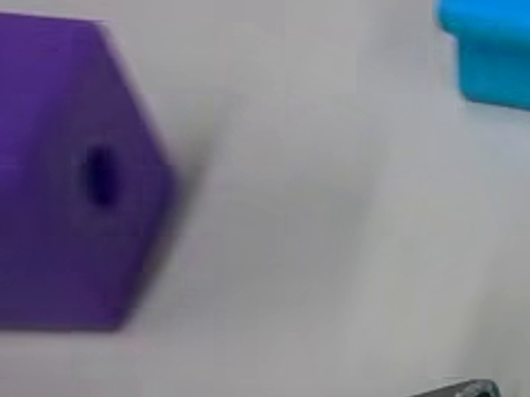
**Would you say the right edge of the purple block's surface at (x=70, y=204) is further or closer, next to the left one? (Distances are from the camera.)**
Further

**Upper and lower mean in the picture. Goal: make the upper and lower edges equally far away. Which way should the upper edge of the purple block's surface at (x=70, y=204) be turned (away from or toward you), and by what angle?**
Turn it toward me by 1 degree

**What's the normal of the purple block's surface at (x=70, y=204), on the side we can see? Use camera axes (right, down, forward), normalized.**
x=0.94, y=0.00, z=-0.35

